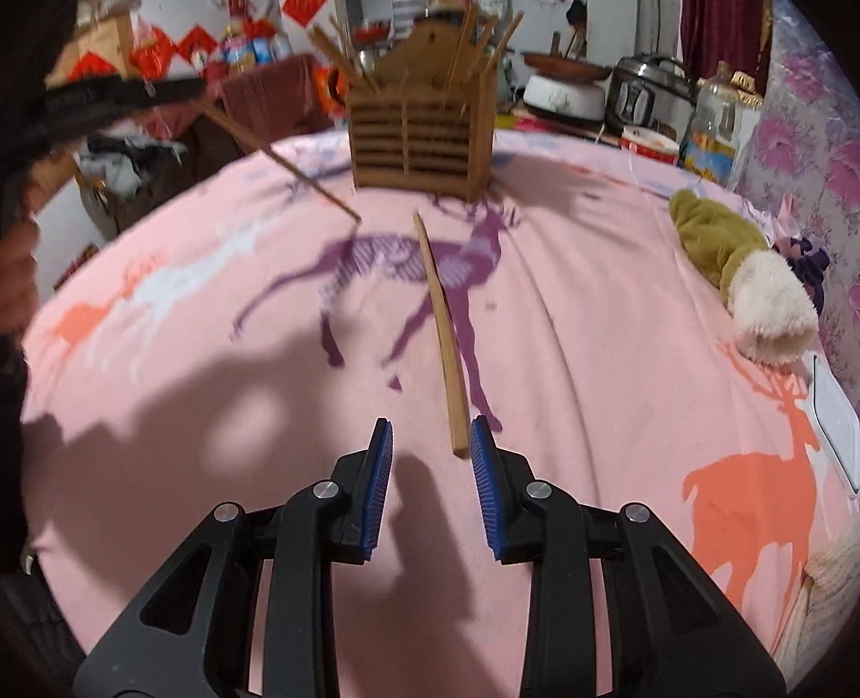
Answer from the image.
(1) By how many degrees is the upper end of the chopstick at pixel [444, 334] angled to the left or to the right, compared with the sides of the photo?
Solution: to the left by 11 degrees
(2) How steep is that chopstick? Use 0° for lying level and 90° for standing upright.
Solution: 1 degree
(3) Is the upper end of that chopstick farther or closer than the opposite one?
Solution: farther
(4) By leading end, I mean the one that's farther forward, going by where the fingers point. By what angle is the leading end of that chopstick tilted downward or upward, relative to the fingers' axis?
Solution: upward by 33 degrees
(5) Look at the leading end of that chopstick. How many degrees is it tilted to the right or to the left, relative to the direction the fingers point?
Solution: to the left by 8 degrees
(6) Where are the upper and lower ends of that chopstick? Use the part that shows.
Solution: [418, 210] and [468, 457]
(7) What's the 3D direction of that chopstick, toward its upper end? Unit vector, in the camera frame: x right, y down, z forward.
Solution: x=-0.11, y=-0.74, z=0.66
